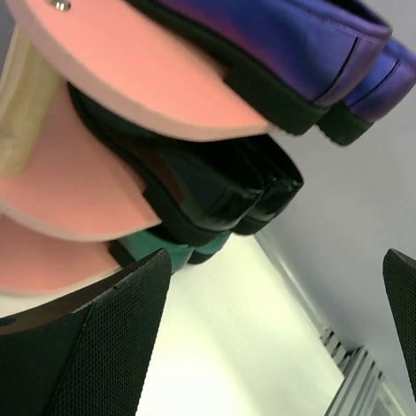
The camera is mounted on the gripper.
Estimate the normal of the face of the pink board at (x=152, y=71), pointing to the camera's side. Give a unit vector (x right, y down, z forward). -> [0.53, -0.45, -0.72]
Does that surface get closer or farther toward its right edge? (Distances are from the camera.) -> Farther
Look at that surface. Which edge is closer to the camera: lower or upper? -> The lower edge
